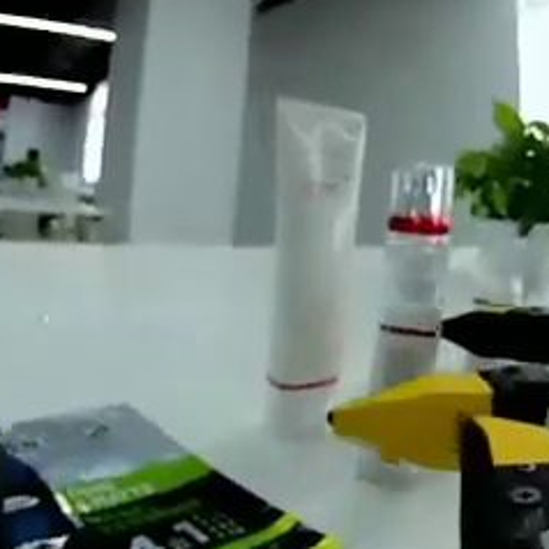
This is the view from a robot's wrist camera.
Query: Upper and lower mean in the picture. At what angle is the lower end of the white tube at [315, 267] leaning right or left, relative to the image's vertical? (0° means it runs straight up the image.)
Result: 5 degrees left
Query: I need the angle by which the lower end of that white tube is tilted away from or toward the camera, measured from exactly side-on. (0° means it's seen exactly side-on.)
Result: 7 degrees away
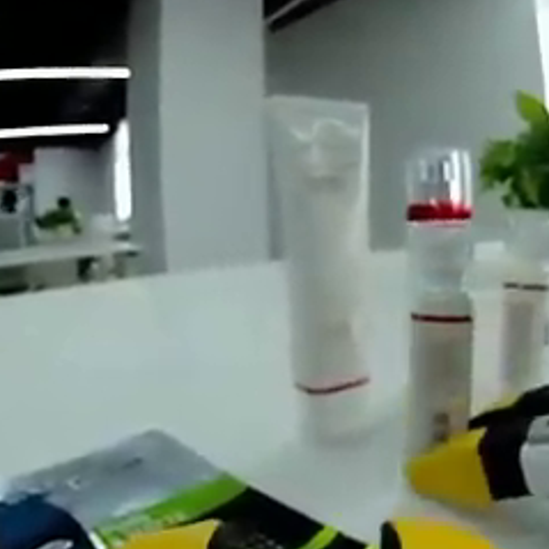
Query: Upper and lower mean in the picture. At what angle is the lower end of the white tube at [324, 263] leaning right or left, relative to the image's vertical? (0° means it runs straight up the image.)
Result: 3 degrees right
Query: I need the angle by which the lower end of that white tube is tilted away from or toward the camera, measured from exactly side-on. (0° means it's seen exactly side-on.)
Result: 5 degrees away
